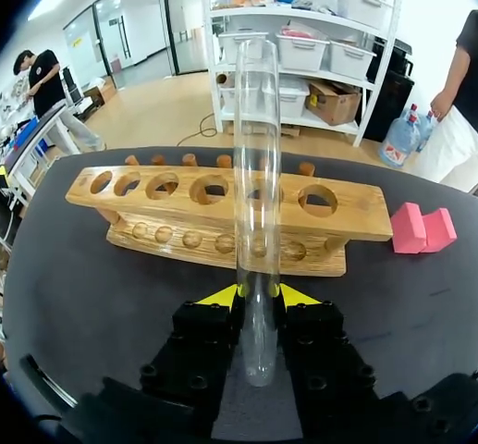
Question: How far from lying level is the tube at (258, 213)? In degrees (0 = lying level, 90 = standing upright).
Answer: 31°

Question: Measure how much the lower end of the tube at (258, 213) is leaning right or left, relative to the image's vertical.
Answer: 0°

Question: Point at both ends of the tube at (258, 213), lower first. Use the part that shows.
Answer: (260, 386) and (259, 40)

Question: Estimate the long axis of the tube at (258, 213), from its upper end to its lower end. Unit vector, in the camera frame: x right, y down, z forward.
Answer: [0.00, 1.00, 0.04]

